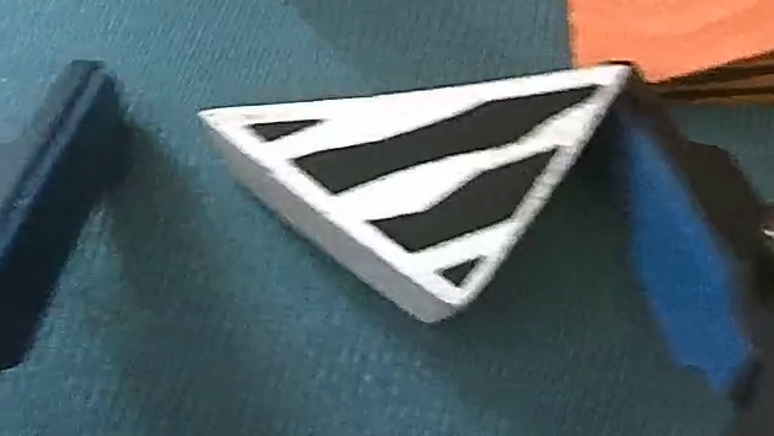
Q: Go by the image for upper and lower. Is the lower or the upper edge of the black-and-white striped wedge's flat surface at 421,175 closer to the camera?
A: the lower edge
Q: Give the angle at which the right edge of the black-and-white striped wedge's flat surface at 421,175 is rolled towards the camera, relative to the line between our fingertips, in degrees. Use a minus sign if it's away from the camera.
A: 8
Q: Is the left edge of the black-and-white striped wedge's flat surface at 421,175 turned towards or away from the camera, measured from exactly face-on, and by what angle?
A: away from the camera by 4 degrees
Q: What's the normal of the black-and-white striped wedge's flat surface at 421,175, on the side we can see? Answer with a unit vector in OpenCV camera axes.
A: (-0.09, -0.47, -0.88)
